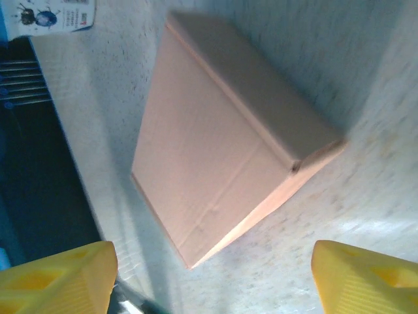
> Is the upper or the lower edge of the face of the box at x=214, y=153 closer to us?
upper
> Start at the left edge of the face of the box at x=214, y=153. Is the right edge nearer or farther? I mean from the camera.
nearer
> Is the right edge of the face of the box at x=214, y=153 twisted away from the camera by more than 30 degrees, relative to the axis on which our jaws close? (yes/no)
no
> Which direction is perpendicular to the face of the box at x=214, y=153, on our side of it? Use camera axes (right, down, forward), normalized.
(-0.75, 0.28, -0.60)
